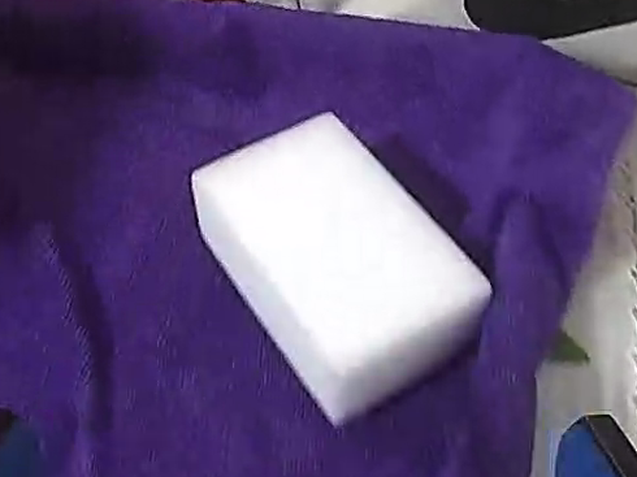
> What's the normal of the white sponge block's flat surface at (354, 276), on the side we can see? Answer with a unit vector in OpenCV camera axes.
x=-0.13, y=-0.36, z=-0.92
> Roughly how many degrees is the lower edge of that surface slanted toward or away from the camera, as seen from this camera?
19° toward
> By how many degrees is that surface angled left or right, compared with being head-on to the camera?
6° left
